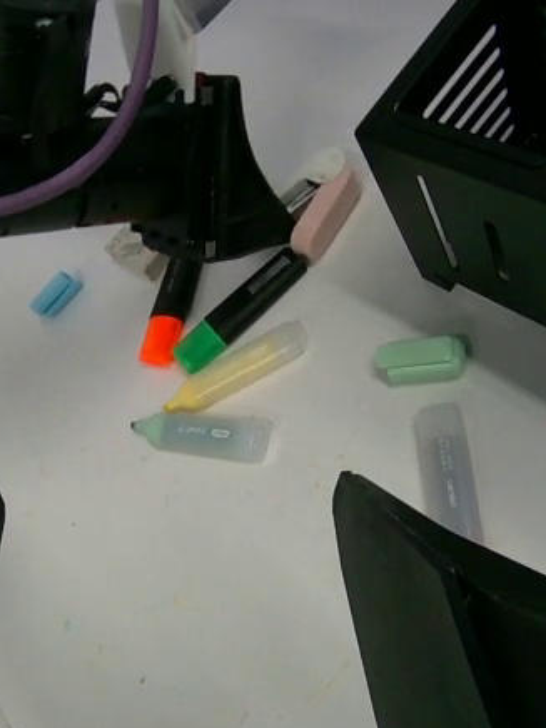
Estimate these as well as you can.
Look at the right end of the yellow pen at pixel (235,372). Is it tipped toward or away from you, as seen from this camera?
toward me
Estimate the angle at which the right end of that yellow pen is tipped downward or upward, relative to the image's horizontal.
29° upward
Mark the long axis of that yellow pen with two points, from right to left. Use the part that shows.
(306,333) and (166,411)
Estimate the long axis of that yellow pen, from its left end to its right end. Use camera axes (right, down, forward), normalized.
[0.86, -0.47, -0.19]
